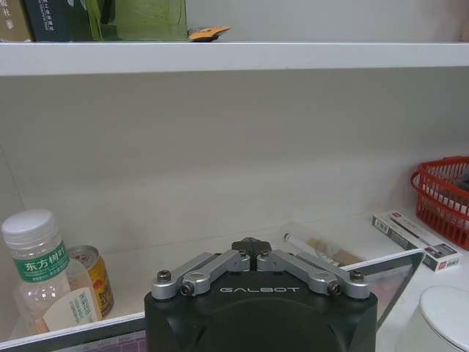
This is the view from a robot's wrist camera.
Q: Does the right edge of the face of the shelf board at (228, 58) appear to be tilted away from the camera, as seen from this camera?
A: yes
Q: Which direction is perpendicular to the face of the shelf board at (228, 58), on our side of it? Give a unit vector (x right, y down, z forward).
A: x=0.25, y=0.46, z=-0.85
